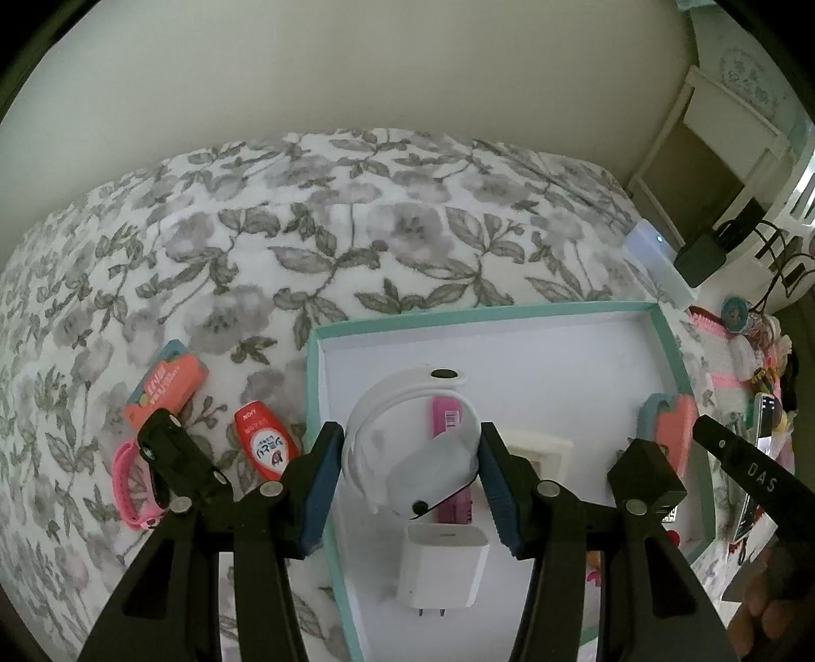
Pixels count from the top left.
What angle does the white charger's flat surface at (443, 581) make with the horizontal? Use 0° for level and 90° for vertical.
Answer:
9°
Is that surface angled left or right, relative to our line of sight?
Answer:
right
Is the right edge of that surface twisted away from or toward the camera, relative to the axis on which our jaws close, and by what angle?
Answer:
5° away from the camera
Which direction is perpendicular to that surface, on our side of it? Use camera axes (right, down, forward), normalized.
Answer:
x=0.10, y=-0.32, z=-0.94
